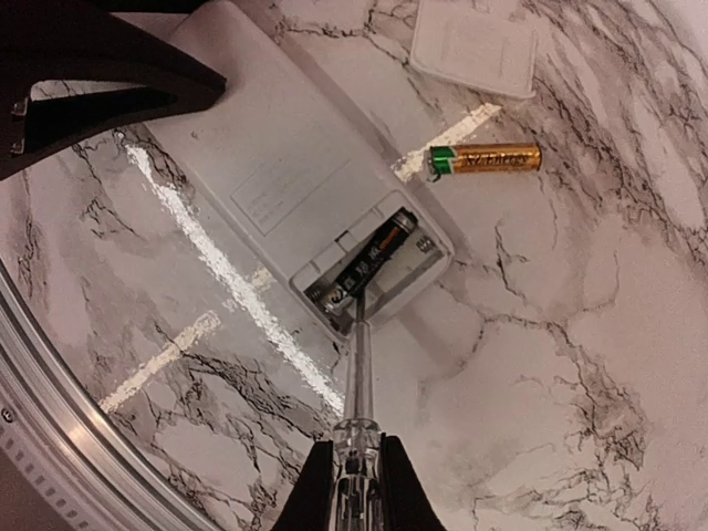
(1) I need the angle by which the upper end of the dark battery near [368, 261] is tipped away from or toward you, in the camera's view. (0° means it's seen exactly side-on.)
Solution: 5 deg toward me
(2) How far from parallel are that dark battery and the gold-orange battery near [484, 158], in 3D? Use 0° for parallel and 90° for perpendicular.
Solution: 46 deg
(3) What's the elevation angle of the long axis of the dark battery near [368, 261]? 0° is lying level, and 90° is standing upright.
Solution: 1 deg
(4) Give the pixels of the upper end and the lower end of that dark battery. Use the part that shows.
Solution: [410, 212] and [326, 311]
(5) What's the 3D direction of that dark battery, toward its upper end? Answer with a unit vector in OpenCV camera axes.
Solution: x=0.64, y=-0.76, z=-0.12
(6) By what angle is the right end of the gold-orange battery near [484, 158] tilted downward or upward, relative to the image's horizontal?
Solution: 1 deg upward
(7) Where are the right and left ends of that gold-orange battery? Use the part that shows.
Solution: [541, 158] and [428, 160]
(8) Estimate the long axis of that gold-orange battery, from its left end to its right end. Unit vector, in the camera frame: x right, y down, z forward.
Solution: x=1.00, y=-0.07, z=-0.02
